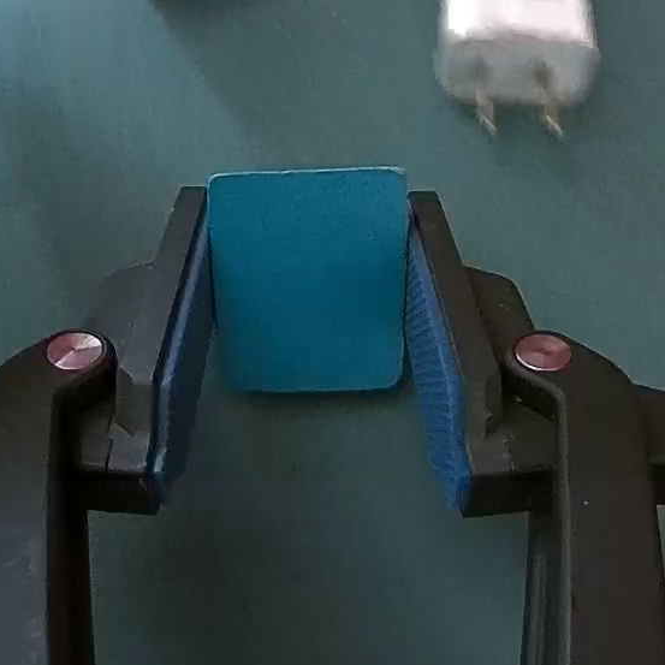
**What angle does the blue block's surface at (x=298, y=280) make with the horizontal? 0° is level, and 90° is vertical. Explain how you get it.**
Normal (right, down, forward): [0.01, 0.49, -0.87]
Up: [-0.07, -0.29, -0.95]
Result: 46 deg.

